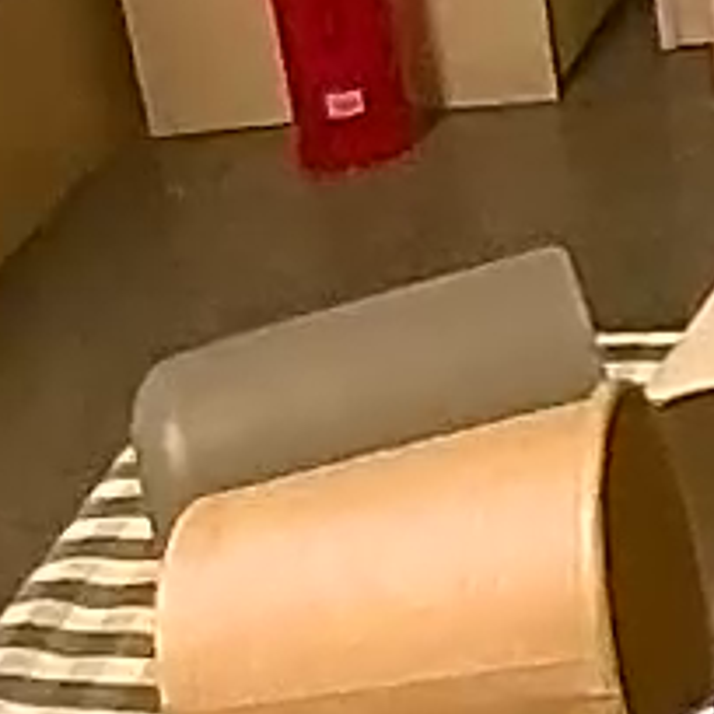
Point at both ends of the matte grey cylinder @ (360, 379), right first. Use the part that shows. (593, 314) and (129, 447)
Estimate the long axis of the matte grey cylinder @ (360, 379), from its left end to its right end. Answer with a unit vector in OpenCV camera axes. [0.96, -0.26, -0.08]
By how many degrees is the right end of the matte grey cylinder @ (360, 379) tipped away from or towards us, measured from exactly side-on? towards us by 5°
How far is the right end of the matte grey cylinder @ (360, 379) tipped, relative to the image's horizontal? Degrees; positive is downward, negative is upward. -16
